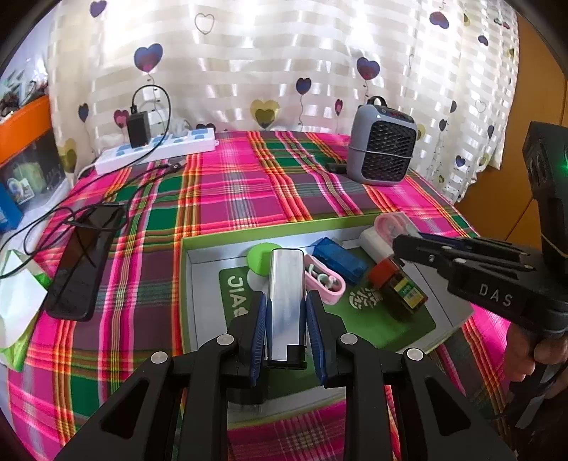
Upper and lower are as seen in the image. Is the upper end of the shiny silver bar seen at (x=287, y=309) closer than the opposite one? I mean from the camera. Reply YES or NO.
NO
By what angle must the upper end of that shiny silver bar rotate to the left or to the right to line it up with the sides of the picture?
0°
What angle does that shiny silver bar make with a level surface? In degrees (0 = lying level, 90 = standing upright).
8°
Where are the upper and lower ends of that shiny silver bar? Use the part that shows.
(x=287, y=249) and (x=287, y=368)
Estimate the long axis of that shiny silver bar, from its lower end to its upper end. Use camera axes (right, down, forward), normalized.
(0.00, -0.78, 0.63)
